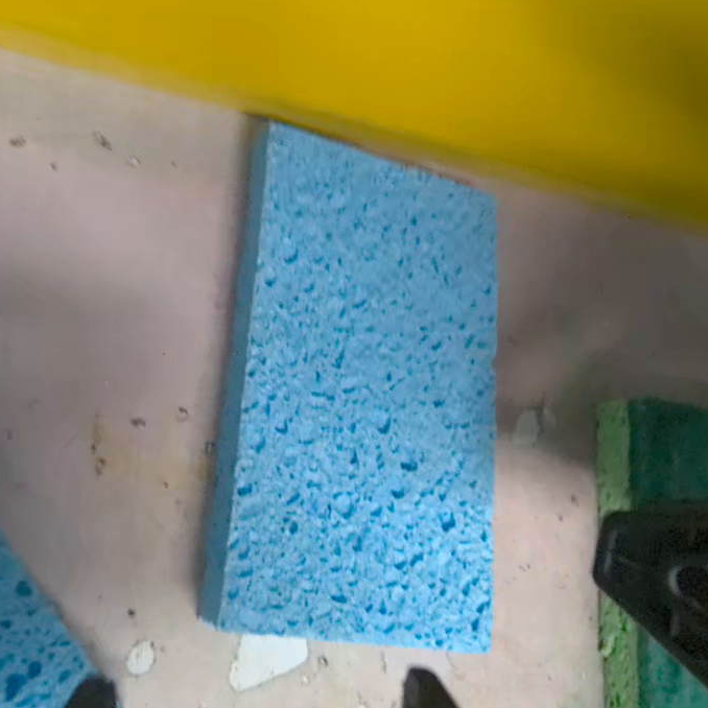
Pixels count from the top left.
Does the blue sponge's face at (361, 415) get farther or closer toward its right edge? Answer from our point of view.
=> Farther
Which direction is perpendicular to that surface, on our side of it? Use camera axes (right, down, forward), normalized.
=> [0.47, -0.16, -0.87]
